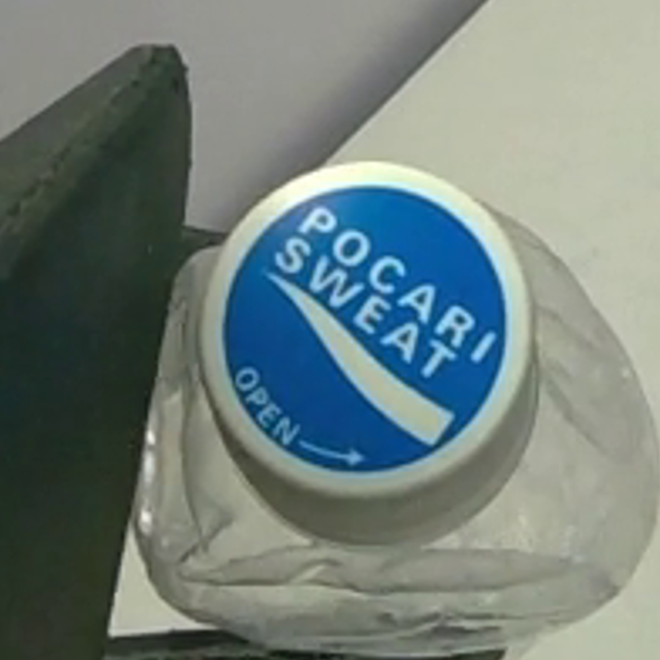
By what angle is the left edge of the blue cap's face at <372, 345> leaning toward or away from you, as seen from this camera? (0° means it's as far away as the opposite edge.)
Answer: 1° toward
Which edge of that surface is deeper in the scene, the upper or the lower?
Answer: Upper
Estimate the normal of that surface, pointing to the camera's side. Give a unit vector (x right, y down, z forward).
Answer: (-0.01, -0.15, -0.99)
